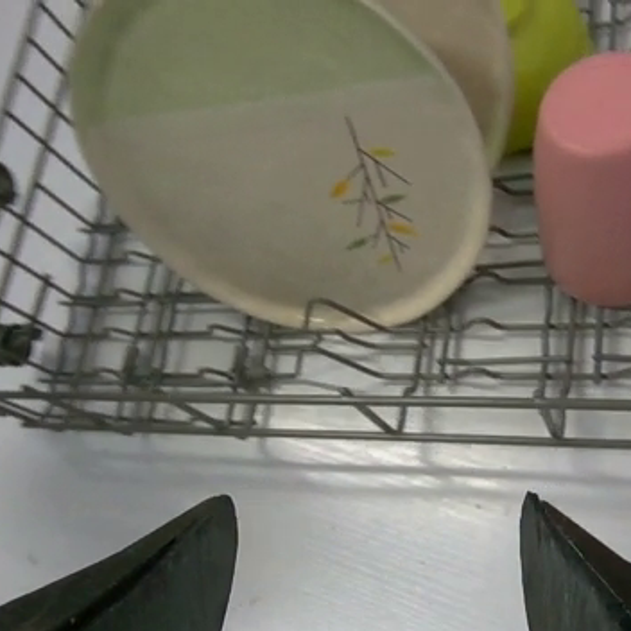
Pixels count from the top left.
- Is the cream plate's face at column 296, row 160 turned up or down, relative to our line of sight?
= Down
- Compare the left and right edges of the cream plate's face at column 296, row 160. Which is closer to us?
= The right edge
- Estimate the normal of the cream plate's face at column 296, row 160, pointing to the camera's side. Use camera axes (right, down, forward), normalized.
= x=-0.31, y=0.71, z=-0.63
